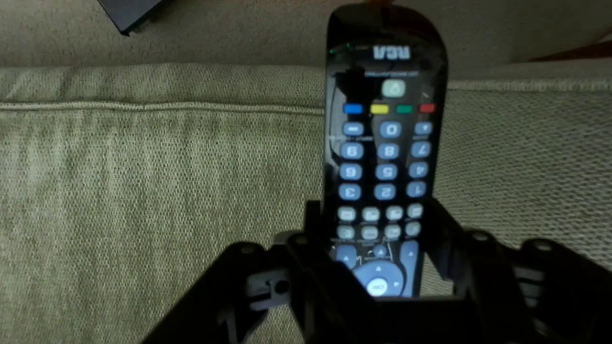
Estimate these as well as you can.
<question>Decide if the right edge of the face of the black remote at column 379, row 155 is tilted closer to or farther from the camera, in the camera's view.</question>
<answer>farther</answer>
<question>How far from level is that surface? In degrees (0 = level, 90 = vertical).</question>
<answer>8°</answer>
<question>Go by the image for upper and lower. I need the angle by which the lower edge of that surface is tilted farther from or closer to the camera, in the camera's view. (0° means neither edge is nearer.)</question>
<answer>farther by 15°</answer>
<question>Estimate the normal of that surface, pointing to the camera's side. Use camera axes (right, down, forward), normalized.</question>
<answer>(0.07, 0.30, -0.95)</answer>
